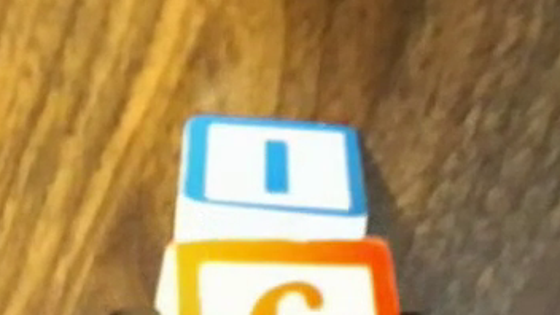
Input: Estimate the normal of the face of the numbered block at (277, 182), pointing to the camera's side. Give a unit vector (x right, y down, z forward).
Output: x=0.16, y=-0.67, z=-0.73
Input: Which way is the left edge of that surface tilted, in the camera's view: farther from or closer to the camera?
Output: closer
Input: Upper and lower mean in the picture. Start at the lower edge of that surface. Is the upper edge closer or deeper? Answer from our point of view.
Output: deeper
